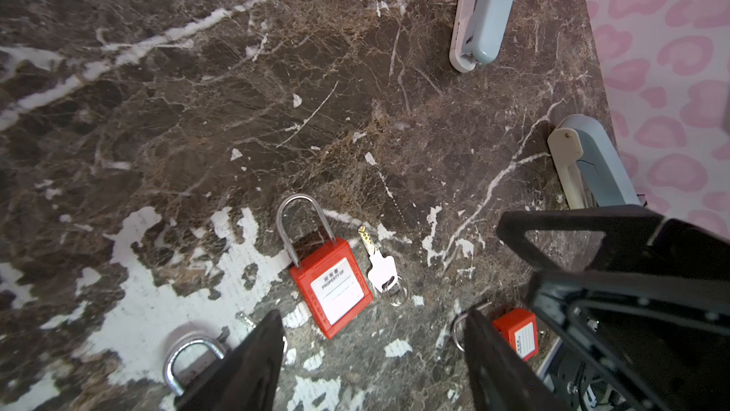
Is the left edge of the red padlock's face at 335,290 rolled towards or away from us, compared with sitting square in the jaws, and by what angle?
30° towards
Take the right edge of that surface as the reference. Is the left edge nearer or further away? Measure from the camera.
Nearer
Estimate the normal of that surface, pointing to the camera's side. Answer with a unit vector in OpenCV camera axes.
(0.48, 0.05, -0.87)
